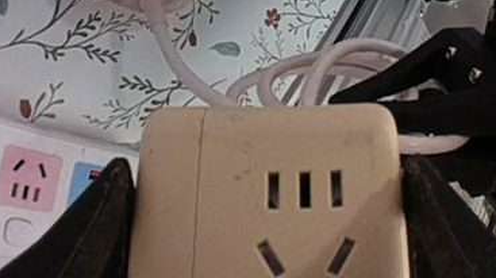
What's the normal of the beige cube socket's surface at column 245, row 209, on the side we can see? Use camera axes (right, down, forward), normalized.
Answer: x=-0.07, y=-0.15, z=-0.99
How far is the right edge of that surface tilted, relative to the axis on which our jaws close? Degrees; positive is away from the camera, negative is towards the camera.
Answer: -2
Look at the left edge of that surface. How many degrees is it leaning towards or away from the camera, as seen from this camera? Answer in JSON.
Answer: {"direction": "away", "degrees": 5}
